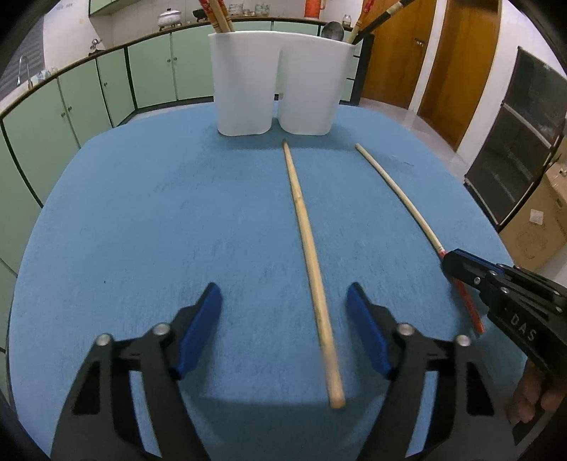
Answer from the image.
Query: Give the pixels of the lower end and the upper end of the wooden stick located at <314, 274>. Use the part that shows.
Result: <338, 408> and <284, 139>
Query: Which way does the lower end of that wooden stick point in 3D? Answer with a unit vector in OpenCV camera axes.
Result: x=0.11, y=0.79, z=-0.60
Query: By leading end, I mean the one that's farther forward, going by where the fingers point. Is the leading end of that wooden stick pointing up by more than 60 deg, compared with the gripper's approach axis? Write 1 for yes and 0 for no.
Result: 0
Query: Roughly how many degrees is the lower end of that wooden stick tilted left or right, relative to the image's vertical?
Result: 11 deg right
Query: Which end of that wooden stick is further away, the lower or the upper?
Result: The upper end
